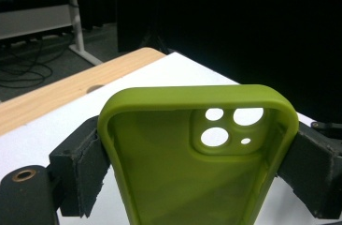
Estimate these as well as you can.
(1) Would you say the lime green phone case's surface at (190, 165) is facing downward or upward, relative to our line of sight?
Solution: down
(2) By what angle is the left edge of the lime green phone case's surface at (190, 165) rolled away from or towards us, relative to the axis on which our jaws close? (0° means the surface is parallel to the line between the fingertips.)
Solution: towards by 1°
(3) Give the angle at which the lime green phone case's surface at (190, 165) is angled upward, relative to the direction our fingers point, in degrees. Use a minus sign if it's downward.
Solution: -12
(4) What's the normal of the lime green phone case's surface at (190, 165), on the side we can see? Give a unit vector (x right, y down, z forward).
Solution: (0.00, 0.49, -0.87)
